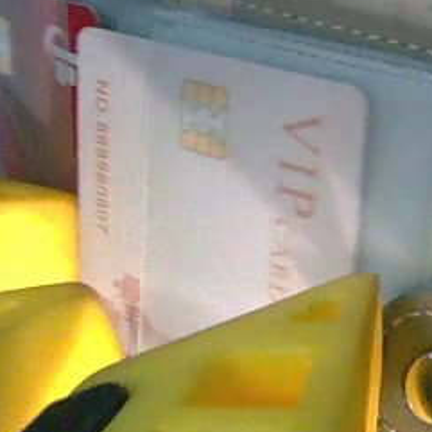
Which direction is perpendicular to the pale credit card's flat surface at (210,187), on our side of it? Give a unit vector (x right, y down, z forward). [-0.64, 0.31, -0.71]
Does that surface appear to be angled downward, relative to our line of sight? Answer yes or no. Yes.
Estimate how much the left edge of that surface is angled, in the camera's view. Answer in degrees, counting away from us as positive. 42
